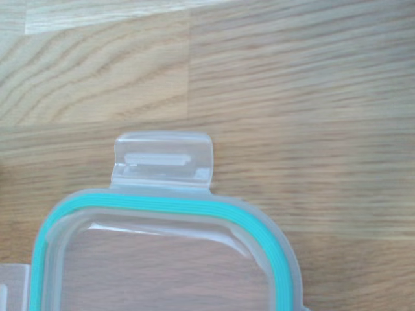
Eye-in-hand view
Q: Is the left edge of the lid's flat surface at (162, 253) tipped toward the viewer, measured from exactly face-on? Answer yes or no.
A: no
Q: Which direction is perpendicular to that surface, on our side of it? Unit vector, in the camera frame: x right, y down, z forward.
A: [-0.35, -0.07, -0.93]
